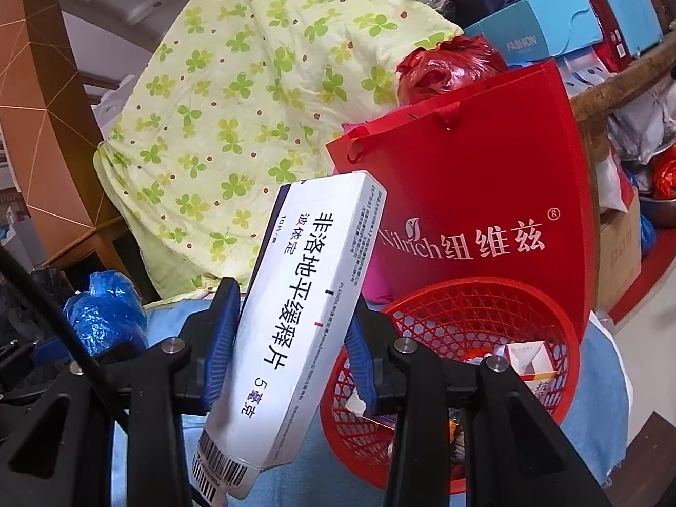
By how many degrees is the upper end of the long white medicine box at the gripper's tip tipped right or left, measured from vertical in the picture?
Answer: 20 degrees right
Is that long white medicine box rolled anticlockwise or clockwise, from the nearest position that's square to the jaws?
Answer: clockwise
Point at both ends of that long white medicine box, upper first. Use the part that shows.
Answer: column 345, row 165 and column 219, row 503
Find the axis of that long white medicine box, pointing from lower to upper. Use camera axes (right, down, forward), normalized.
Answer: (0.29, -0.94, 0.18)
